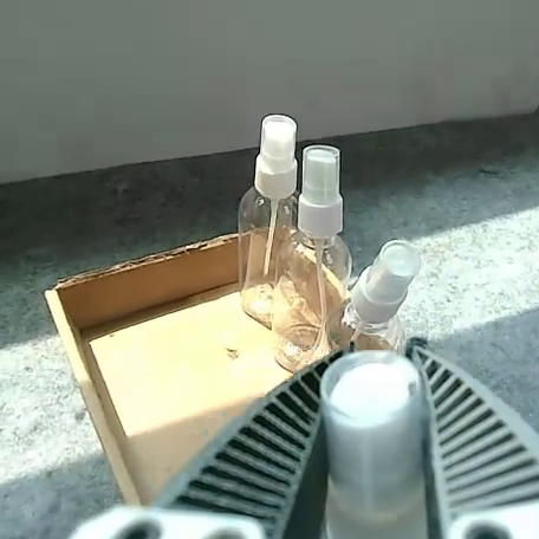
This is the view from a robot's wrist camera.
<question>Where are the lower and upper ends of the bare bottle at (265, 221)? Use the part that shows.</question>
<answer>(247, 323) and (284, 115)</answer>
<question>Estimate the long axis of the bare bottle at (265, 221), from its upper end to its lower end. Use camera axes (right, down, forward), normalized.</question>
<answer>x=-0.14, y=0.69, z=0.71</answer>
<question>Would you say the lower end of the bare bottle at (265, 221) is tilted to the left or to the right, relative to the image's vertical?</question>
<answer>To the left</answer>
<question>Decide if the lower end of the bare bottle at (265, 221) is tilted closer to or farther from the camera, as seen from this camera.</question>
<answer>Farther from the camera</answer>
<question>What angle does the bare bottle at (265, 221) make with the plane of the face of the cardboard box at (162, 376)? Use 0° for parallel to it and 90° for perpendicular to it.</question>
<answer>85°</answer>
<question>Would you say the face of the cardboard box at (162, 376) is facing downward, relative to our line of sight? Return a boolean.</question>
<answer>False</answer>
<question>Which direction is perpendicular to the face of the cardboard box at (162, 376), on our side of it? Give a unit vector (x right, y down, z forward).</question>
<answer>x=0.06, y=-0.71, z=-0.70</answer>
